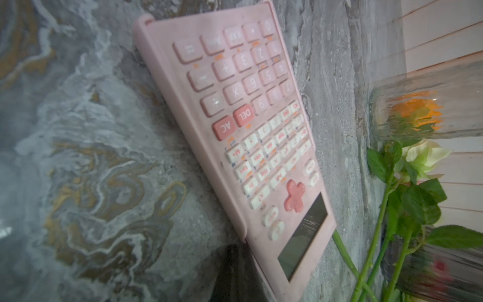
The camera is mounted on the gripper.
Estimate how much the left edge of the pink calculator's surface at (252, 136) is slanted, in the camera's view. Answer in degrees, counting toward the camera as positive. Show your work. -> Normal (right, down, forward): (0.61, -0.02, -0.80)
Result: 41
